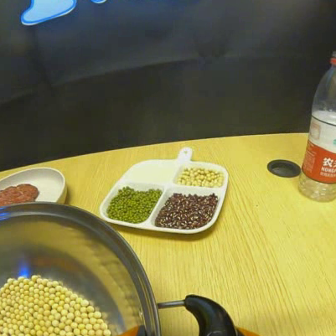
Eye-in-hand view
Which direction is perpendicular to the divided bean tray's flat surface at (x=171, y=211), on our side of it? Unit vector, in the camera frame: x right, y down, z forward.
[-0.15, -0.84, -0.52]
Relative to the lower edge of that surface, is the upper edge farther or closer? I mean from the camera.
farther
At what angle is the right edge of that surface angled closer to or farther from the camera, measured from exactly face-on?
12 deg closer to the camera
